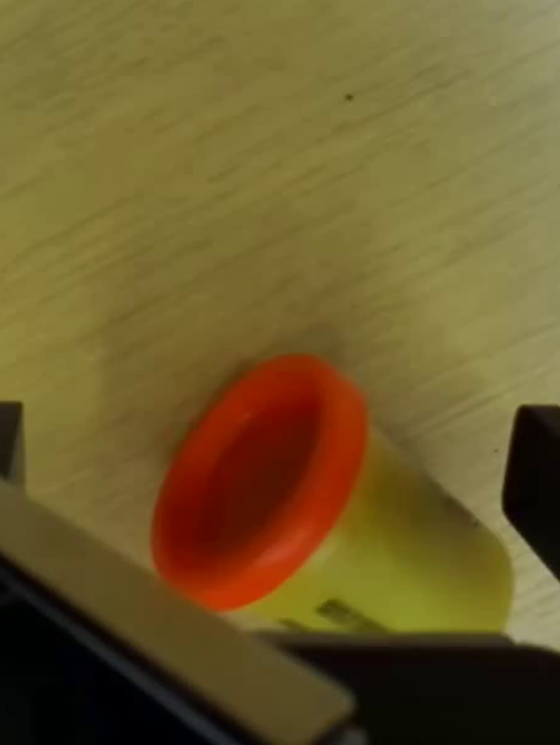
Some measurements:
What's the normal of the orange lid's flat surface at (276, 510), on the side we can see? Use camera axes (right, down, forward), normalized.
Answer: (-0.59, -0.52, -0.62)
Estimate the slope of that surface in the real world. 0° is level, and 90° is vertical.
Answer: 71°
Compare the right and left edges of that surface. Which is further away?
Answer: The left edge
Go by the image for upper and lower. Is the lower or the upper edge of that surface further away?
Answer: The upper edge
